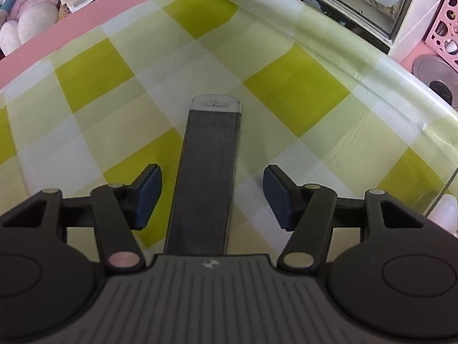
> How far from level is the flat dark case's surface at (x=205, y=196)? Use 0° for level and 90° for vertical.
7 deg
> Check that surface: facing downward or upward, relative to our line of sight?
up
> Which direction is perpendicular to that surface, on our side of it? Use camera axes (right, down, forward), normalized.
(0.01, -0.44, -0.90)
